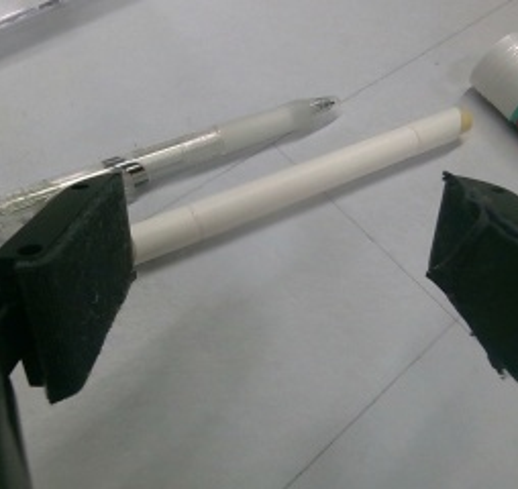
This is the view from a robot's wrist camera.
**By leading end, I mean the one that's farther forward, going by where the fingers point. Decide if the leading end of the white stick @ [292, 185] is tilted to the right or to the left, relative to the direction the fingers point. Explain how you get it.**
Ends: right [471, 116]; left [129, 248]
Axis, left to right (right, down, forward): x=0.88, y=-0.37, z=0.30
Fingers: x=-0.01, y=-0.30, z=0.95
Result: to the right

